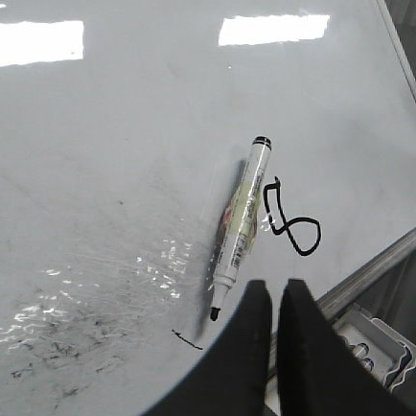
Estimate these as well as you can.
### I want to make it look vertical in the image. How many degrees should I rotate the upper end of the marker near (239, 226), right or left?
turn it 15 deg left

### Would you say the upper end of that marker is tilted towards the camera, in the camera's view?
no

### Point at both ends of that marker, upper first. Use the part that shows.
(263, 136) and (213, 320)

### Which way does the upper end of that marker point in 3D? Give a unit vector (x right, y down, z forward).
[0.26, -0.86, 0.45]

